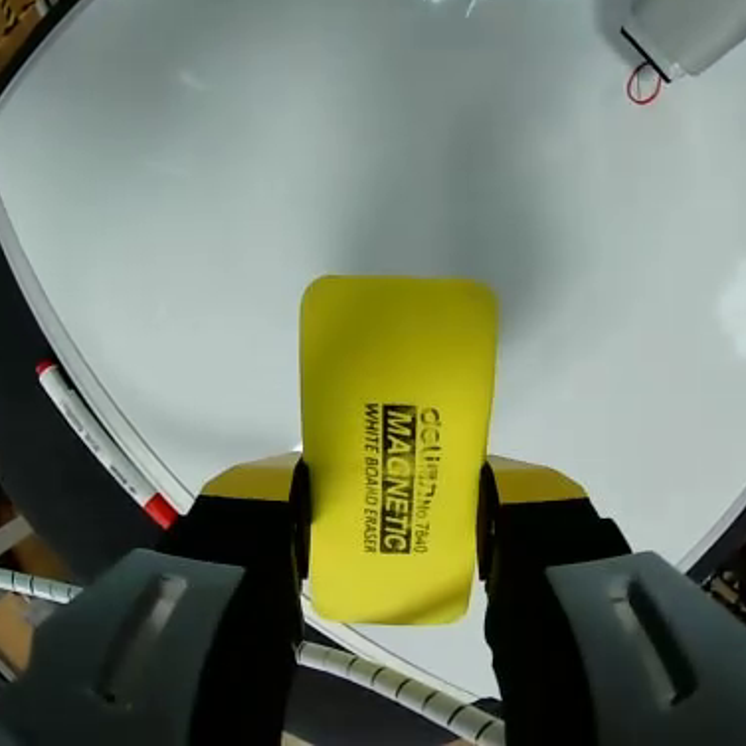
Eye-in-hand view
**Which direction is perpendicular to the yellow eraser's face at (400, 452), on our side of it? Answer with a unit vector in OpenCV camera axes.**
[-0.06, 0.19, -0.98]

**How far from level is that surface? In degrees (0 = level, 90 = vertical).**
1 deg

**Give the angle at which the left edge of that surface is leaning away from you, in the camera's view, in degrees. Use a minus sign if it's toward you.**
0

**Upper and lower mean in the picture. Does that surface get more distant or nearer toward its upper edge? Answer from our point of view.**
Nearer

